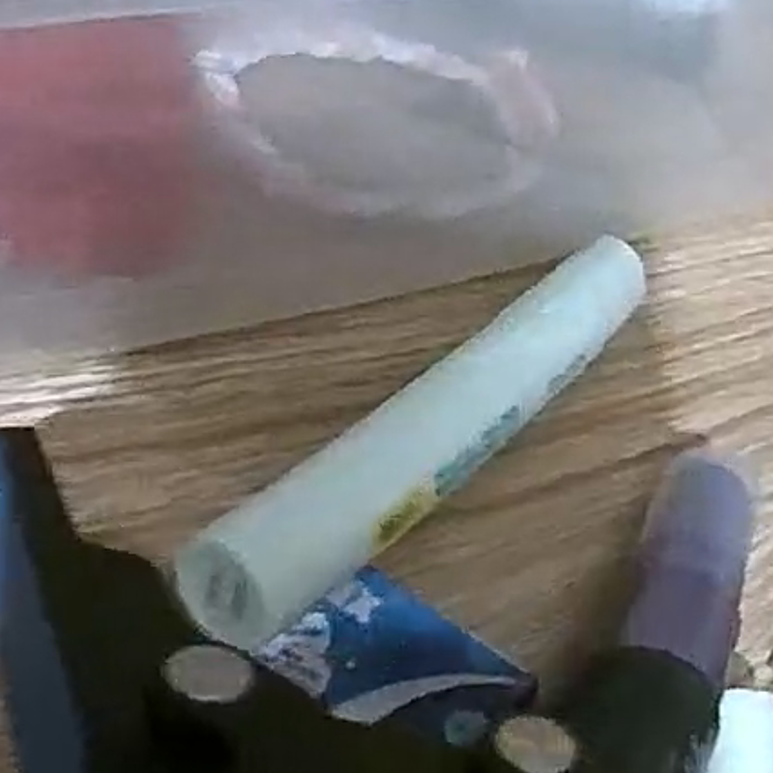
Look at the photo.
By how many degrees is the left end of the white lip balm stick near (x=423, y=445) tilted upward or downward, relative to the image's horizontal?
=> 38° downward
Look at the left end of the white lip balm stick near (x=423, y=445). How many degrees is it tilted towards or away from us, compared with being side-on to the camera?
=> 50° towards us
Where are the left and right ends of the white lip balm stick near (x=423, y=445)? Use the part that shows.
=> (x=190, y=613) and (x=639, y=257)
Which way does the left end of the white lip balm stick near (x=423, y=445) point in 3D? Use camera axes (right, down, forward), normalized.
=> (-0.58, 0.38, -0.72)
